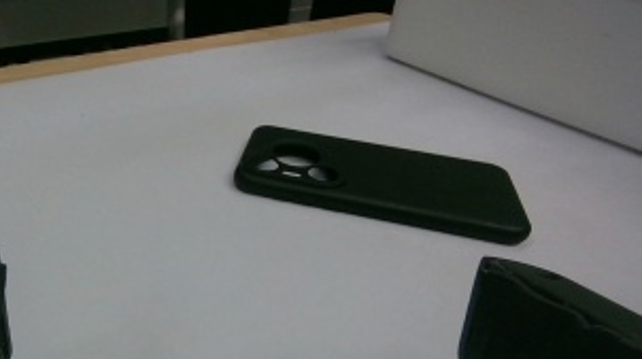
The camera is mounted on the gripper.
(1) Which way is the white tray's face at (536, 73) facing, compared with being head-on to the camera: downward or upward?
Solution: down
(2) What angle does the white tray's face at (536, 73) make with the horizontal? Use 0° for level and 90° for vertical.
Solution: 86°
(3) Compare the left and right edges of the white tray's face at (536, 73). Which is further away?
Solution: left
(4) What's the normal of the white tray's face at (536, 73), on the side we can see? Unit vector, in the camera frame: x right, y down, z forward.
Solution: x=-0.68, y=0.31, z=-0.66
